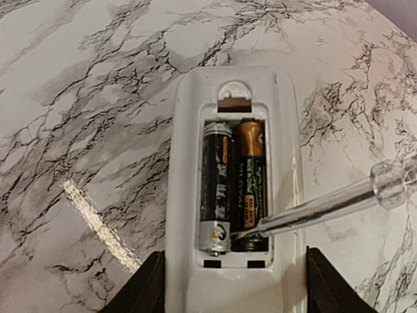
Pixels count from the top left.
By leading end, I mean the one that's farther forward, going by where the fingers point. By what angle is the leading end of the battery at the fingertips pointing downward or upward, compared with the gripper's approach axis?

Up by 38°.

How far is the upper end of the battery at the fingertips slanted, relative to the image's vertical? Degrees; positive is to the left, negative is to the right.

-3

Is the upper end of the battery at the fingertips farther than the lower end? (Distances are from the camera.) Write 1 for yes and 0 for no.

1

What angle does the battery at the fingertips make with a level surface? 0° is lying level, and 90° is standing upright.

8°.

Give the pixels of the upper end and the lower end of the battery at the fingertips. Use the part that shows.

220,122 and 213,256

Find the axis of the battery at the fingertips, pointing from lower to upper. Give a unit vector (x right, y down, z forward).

(0.07, -0.94, 0.35)

